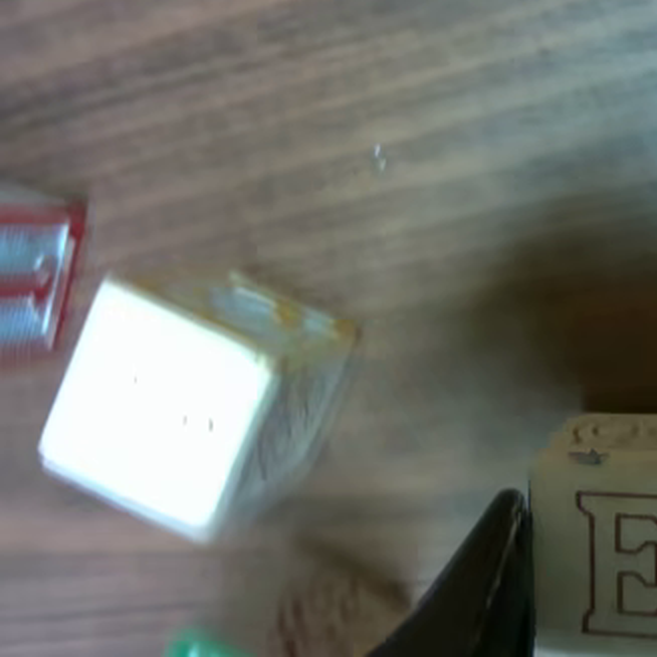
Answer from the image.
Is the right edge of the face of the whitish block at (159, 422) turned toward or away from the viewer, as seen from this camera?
toward
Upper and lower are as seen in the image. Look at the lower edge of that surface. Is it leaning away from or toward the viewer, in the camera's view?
away
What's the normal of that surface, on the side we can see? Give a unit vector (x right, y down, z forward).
(-0.42, 0.17, -0.89)
